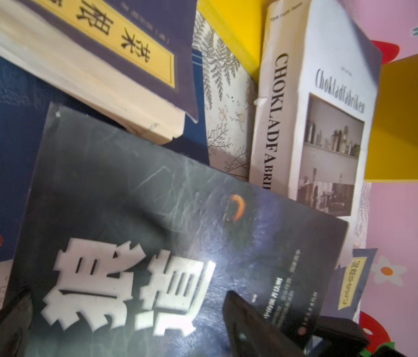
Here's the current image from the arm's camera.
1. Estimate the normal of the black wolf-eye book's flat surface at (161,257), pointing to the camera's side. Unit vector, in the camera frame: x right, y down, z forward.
(0.62, 0.13, -0.77)
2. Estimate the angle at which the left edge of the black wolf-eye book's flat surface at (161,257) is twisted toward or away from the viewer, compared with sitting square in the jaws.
16° toward the viewer.
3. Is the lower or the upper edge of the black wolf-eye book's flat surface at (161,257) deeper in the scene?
The lower edge.
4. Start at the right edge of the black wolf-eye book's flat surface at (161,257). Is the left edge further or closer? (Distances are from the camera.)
Closer.
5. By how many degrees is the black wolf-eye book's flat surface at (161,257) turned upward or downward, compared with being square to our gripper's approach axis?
17° upward.
